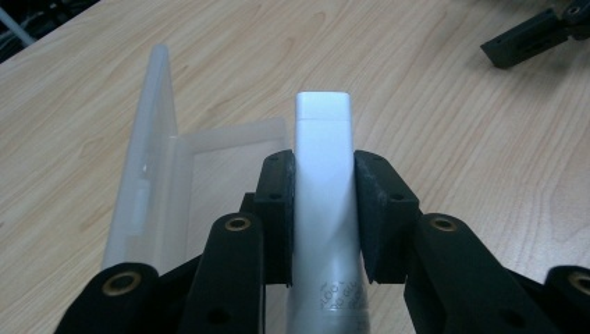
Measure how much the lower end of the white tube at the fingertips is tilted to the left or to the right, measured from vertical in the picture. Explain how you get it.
Ends: lower 329,333; upper 321,91
Result: 2 deg right

